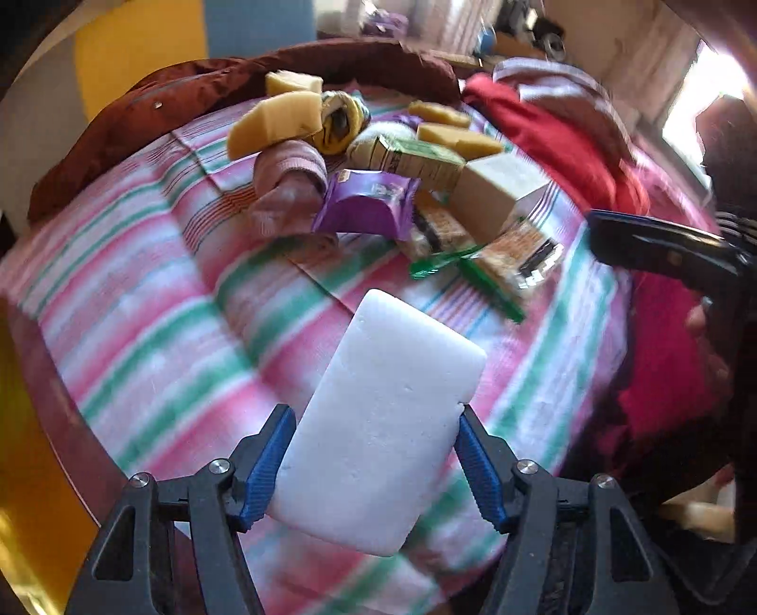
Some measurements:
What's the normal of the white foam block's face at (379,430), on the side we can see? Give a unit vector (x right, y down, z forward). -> [0.13, -0.36, -0.92]
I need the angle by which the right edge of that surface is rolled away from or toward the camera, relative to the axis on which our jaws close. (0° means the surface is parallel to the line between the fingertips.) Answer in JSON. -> {"direction": "away", "degrees": 6}
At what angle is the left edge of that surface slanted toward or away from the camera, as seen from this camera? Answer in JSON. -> {"direction": "toward", "degrees": 8}
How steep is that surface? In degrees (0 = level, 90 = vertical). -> 9°
